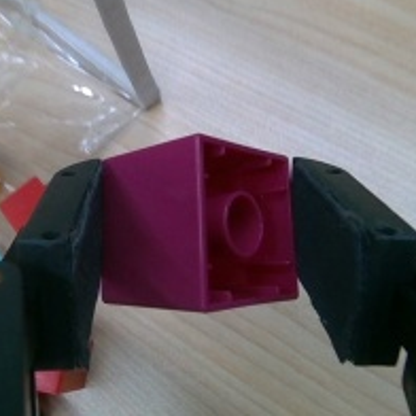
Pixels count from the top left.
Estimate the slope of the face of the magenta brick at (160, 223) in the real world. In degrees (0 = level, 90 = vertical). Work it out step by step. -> Normal (right, down, forward): (-0.53, -0.01, -0.85)
Up: (-0.03, -0.29, -0.96)
Result: 34 deg.
